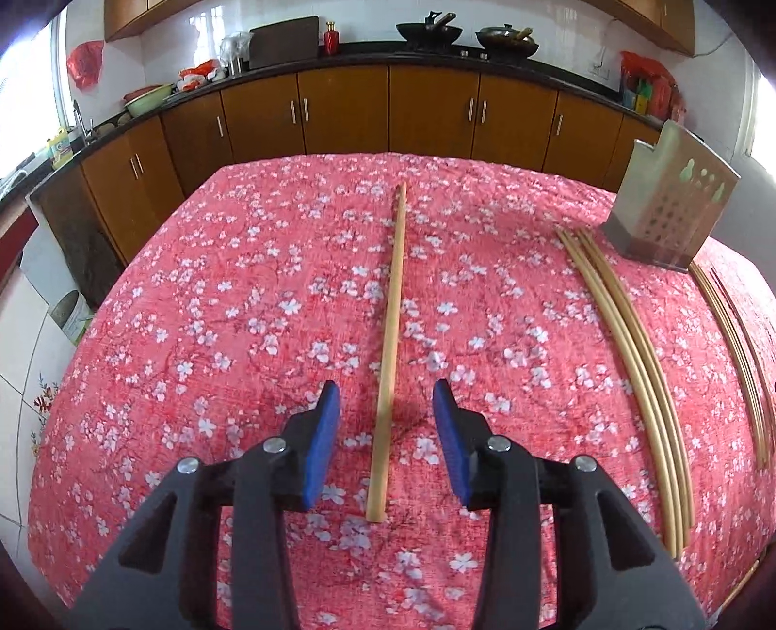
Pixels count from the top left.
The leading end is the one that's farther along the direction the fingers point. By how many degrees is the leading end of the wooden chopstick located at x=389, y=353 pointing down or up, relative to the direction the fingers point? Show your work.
Ends: upper x=403, y=183; lower x=374, y=522
Axis, lower to upper (right, down, forward): x=0.08, y=-0.77, z=0.63
Fingers: x=-0.01, y=-0.26, z=0.97
Result: 36° up
